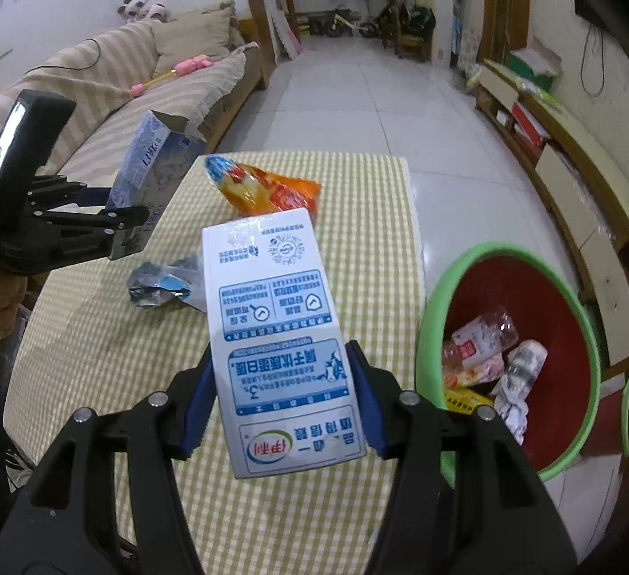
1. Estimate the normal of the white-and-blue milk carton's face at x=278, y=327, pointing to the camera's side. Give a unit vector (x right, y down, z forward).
(0.07, -0.37, -0.93)
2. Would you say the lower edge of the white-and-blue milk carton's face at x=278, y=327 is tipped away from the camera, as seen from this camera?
no
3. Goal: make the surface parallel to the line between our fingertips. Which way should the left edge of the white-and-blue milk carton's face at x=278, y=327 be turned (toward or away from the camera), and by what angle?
turn it 2 degrees toward the camera
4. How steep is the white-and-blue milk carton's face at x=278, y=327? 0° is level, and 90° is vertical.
10 degrees
